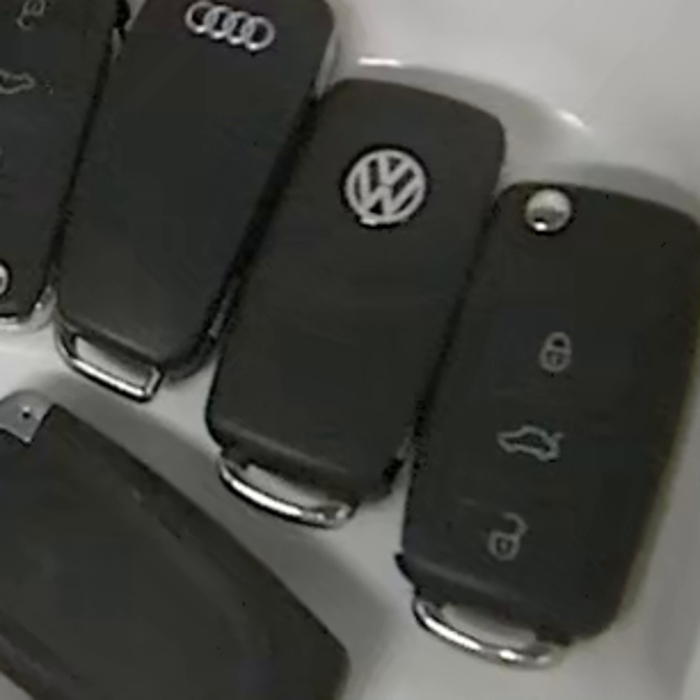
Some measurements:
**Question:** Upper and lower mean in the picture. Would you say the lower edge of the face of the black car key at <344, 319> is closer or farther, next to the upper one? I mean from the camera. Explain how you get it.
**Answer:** Normal (right, down, forward): [-0.06, -0.23, -0.97]
Result: closer

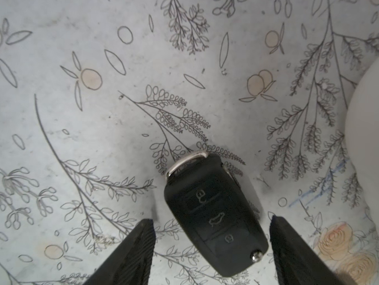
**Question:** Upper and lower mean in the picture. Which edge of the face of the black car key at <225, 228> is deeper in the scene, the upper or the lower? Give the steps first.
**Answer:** Normal (right, down, forward): [0.04, 0.39, -0.92]
Result: the lower edge

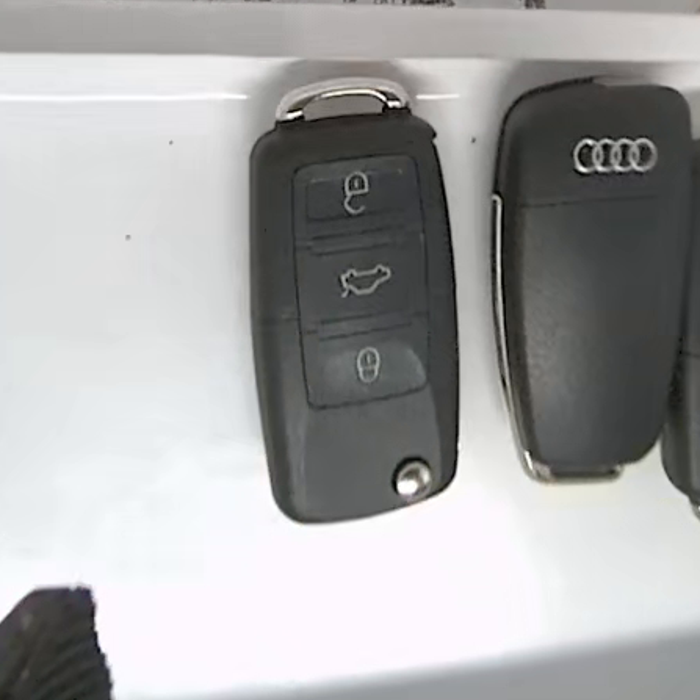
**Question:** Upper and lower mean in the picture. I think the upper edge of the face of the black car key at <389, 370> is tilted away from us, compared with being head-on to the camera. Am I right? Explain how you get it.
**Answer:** Normal (right, down, forward): [0.20, 0.35, -0.91]
Result: no

